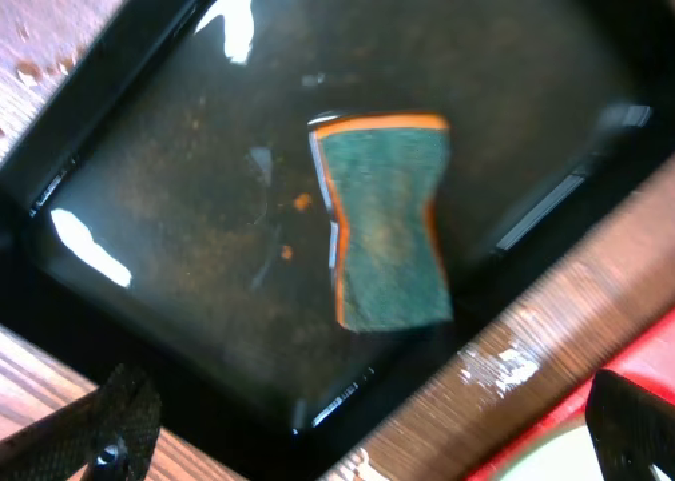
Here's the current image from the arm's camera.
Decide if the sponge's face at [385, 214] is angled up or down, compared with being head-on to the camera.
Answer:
Down.
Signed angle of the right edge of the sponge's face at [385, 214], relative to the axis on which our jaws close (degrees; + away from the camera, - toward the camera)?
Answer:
0
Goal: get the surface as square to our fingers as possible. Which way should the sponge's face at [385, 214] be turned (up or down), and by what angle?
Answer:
Turn it down by 7 degrees.
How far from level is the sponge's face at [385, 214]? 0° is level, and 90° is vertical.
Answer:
5 degrees.
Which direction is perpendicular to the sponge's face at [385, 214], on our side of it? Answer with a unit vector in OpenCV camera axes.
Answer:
x=-0.07, y=0.32, z=-0.94
